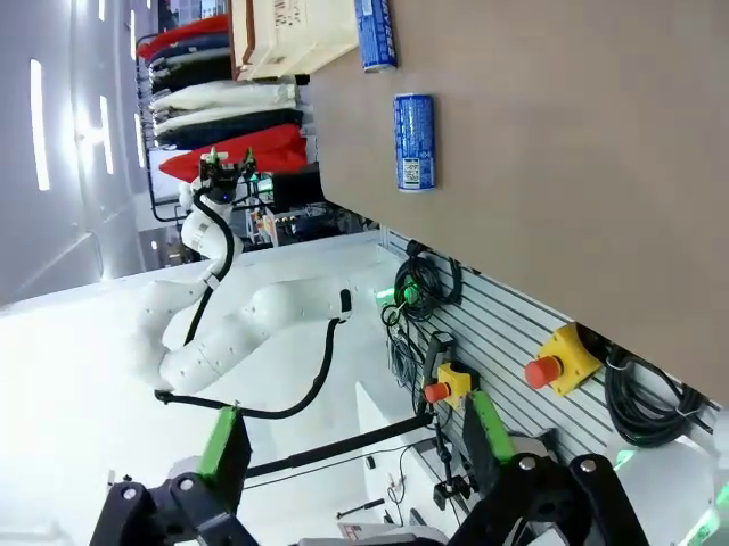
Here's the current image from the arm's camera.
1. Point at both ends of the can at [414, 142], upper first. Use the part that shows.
[413, 93] and [416, 191]
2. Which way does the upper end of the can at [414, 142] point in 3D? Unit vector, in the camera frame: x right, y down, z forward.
(-0.04, -0.95, -0.31)
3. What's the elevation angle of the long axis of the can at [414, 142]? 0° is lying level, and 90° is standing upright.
4°
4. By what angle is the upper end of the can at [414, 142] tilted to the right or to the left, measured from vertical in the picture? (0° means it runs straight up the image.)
left by 2°
